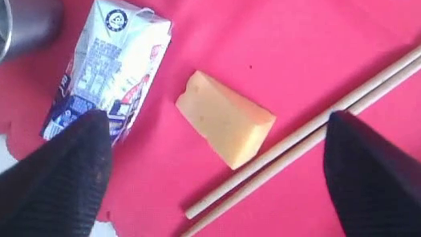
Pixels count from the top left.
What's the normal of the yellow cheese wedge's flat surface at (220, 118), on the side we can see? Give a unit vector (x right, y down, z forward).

x=-0.63, y=-0.15, z=-0.76

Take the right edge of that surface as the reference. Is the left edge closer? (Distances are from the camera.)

No.

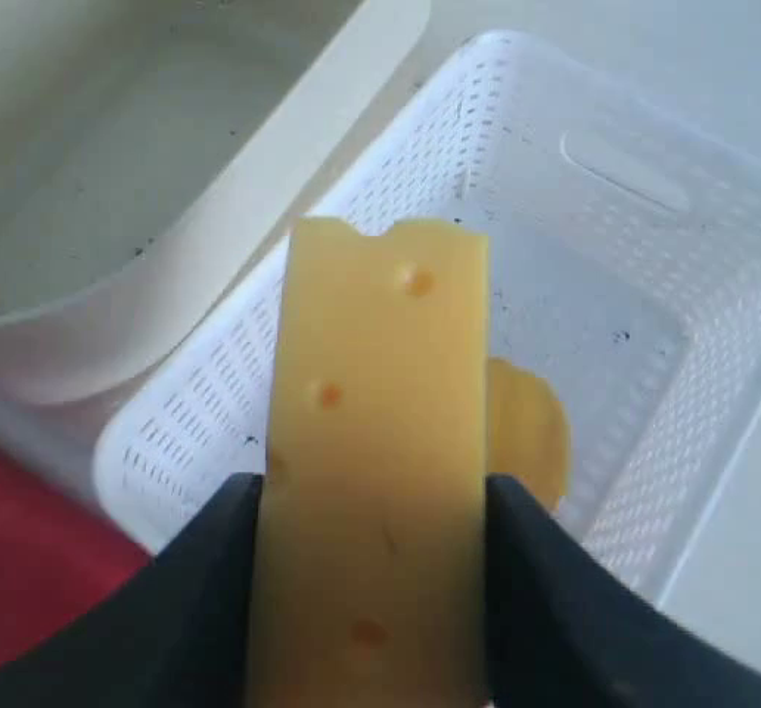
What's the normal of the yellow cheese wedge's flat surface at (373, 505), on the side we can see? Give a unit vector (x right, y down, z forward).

x=0.00, y=-0.30, z=-0.96

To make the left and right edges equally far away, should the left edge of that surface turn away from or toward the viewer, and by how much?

0°.

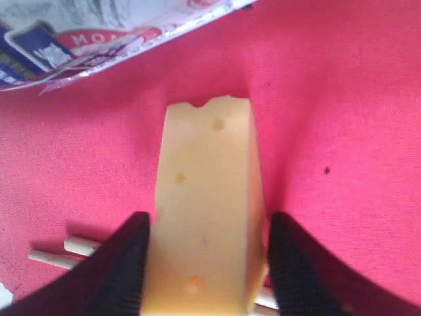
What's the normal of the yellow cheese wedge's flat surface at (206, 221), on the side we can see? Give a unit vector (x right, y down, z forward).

x=-0.31, y=-0.32, z=-0.90

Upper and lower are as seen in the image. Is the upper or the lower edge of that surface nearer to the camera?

Lower.

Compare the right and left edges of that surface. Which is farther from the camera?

Left.

